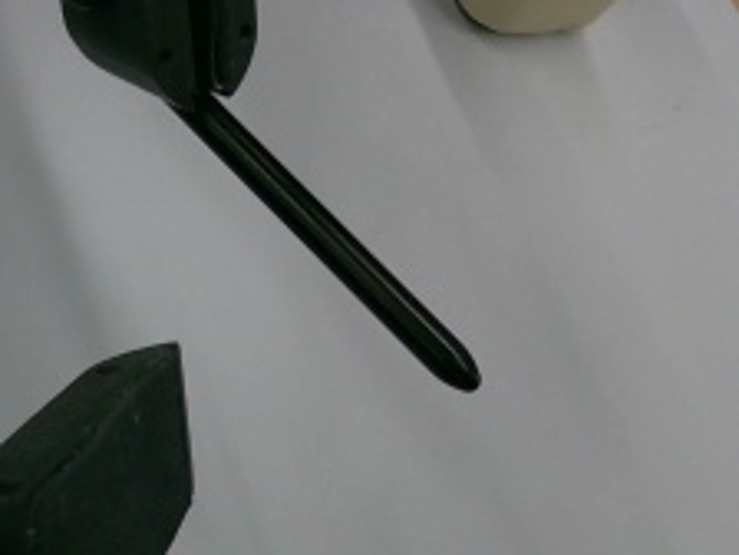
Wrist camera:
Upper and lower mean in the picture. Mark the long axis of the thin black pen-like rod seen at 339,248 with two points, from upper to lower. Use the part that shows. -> 189,97 and 477,387
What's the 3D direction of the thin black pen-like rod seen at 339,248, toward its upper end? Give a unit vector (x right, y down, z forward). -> x=-0.69, y=-0.70, z=0.17
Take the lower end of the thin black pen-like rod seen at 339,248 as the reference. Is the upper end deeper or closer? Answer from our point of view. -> Deeper.
